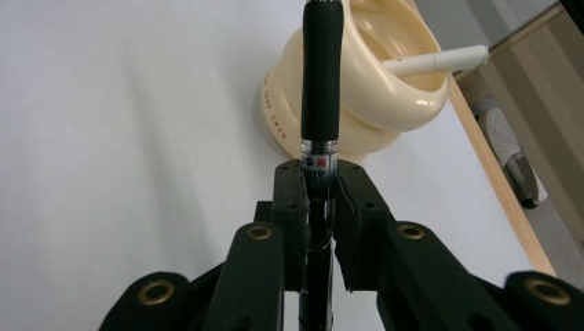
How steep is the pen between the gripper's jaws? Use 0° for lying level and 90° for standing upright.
30°

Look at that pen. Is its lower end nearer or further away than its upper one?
Further away

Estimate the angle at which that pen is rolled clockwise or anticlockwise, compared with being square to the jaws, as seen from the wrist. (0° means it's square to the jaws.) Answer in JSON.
{"direction": "none", "degrees": 0}

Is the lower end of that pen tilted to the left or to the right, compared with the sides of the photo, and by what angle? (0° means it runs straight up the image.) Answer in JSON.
{"direction": "left", "degrees": 1}

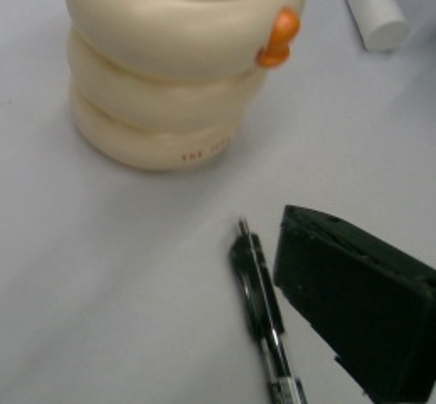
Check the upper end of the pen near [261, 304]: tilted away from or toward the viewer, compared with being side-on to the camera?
Away

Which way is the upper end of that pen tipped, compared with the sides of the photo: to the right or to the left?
Left

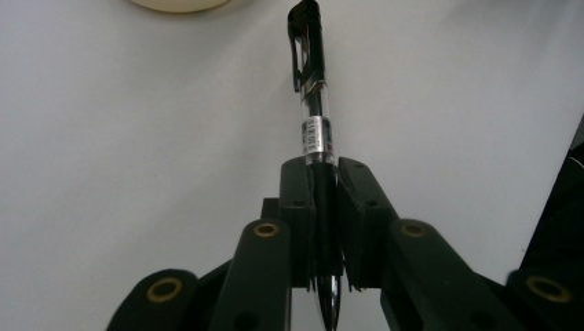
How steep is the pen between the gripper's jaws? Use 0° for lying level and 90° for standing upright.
0°

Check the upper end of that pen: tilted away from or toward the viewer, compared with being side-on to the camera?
Away

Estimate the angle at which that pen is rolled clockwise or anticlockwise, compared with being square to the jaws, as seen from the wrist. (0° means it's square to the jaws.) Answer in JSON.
{"direction": "anticlockwise", "degrees": 3}

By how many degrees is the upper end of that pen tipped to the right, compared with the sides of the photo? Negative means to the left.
-5

